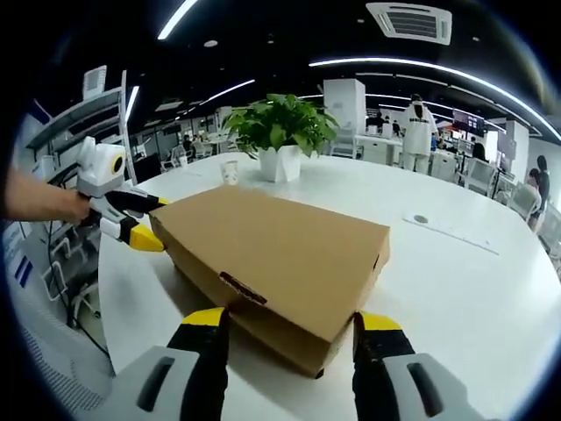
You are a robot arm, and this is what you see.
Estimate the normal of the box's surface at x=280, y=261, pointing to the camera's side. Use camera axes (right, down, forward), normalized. x=-0.03, y=-0.90, z=-0.43
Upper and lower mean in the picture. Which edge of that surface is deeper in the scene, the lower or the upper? The upper edge.
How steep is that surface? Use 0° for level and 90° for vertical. 3 deg.
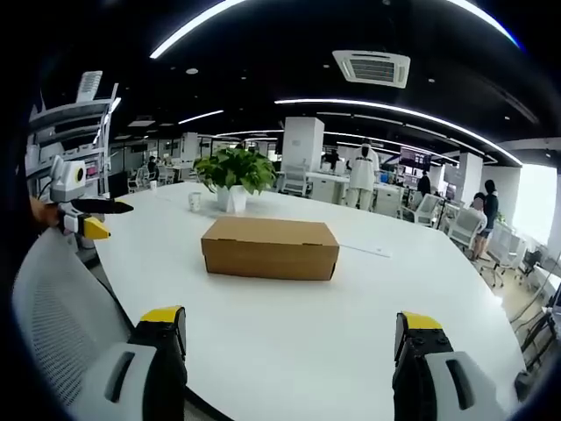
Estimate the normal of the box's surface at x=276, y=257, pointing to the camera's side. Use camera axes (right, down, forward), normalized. x=-0.01, y=0.29, z=-0.96
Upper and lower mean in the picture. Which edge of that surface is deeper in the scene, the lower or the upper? The lower edge.
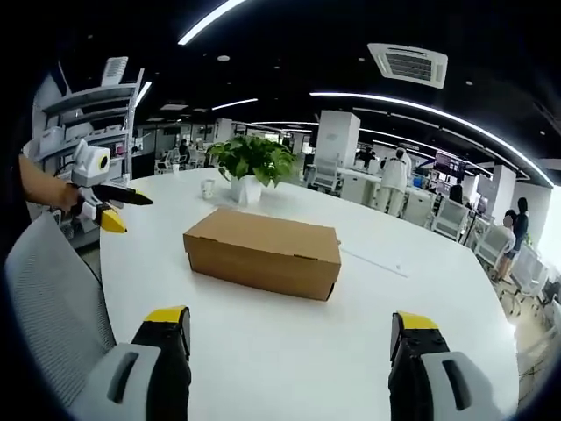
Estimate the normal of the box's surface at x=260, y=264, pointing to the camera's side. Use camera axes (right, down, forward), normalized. x=-0.19, y=0.32, z=-0.93
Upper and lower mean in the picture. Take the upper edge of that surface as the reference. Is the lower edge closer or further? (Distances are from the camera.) Further.
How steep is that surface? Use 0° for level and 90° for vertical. 89 deg.
